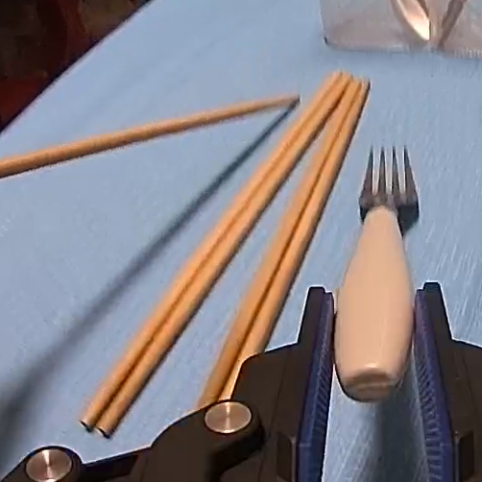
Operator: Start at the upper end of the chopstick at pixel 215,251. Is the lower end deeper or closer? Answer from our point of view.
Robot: closer
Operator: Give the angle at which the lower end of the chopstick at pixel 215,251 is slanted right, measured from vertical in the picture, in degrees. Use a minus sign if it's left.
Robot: -36
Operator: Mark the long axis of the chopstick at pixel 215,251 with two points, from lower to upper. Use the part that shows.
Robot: 91,430 and 346,74
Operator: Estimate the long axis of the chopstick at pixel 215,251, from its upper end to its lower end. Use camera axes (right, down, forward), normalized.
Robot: (-0.47, 0.67, -0.57)
